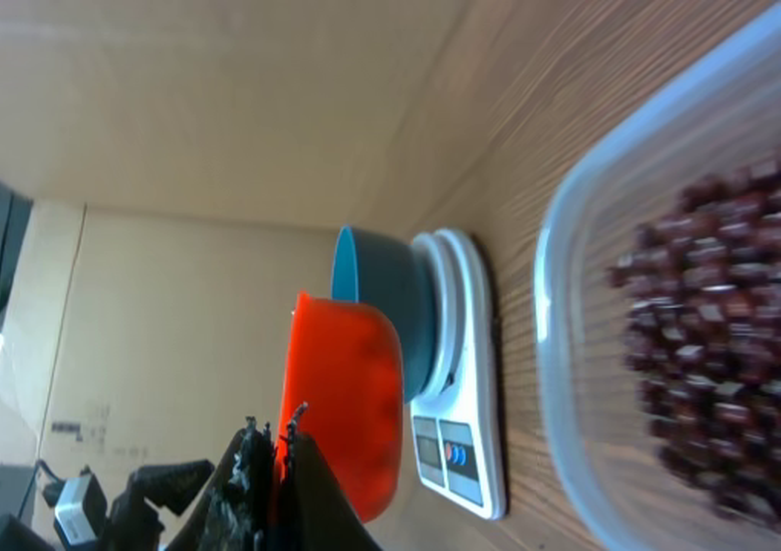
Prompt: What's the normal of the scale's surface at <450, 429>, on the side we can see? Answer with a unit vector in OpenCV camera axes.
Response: [-0.96, 0.03, -0.27]

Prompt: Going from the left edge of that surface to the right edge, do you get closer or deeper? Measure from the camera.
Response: Closer

